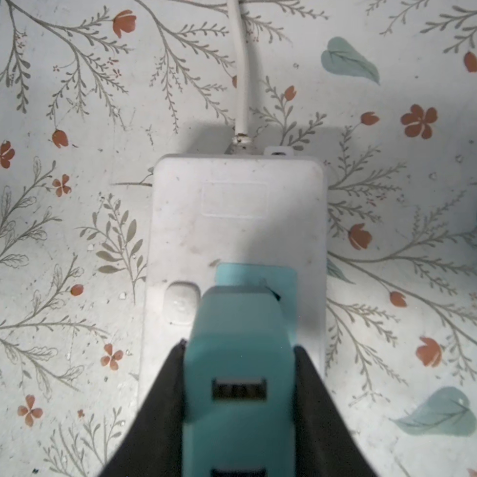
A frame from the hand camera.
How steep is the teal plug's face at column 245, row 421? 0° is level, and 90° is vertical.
12 degrees
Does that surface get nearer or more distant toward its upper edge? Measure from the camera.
nearer
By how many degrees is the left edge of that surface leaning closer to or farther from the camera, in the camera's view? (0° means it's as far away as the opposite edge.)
2 degrees closer
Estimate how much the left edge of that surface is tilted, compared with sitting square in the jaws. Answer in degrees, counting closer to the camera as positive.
0
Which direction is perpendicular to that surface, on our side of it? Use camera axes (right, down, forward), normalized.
x=0.01, y=0.15, z=-0.99
